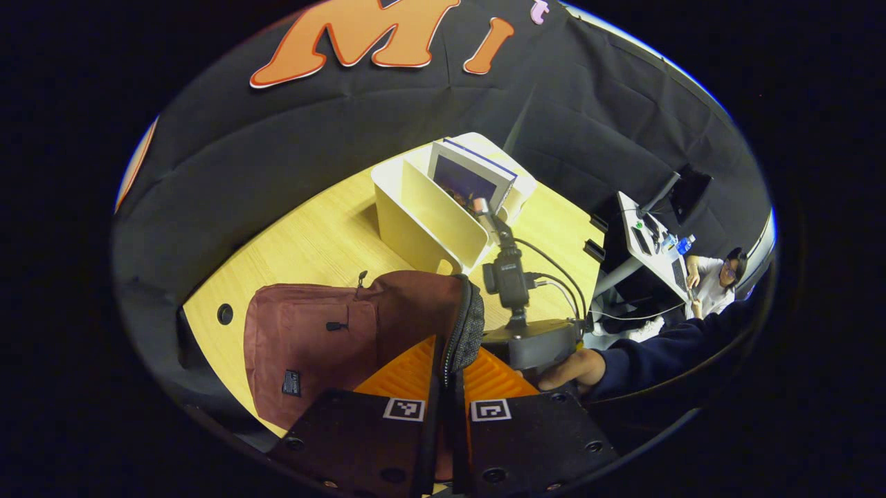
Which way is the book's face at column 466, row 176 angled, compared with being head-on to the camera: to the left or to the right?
To the left.
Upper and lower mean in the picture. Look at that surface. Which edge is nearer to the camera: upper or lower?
The upper edge.
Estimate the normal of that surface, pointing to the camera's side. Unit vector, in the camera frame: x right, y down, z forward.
[-0.65, 0.50, -0.57]
